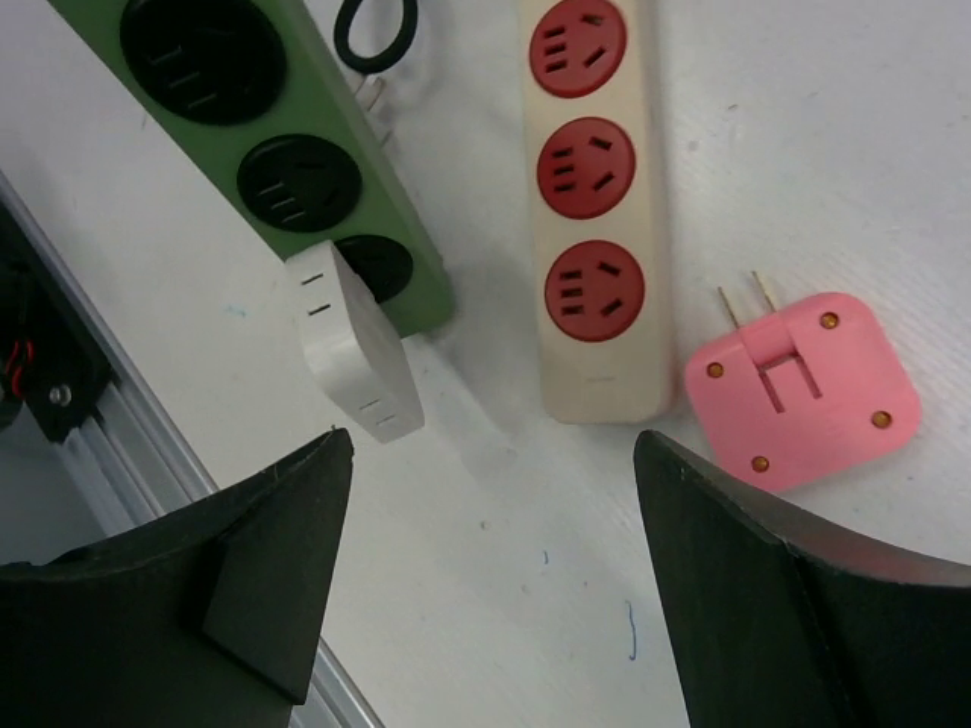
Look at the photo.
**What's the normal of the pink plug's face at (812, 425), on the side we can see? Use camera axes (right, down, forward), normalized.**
(-0.44, -0.01, -0.90)

